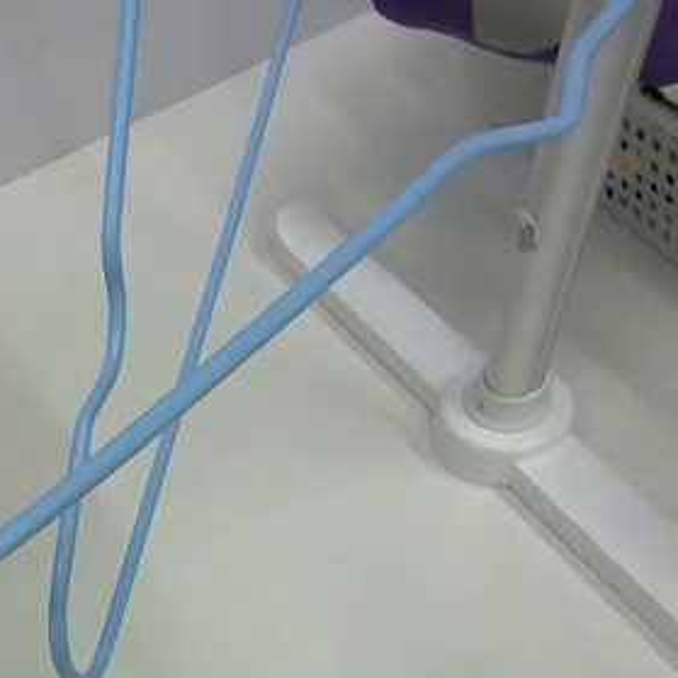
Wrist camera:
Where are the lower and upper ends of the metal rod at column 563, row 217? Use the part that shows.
column 504, row 398 and column 636, row 1
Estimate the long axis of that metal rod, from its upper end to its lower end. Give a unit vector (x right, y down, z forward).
x=-0.02, y=0.67, z=0.74
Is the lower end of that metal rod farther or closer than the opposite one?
Farther.
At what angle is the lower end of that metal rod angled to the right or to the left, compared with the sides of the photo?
18 degrees to the left.
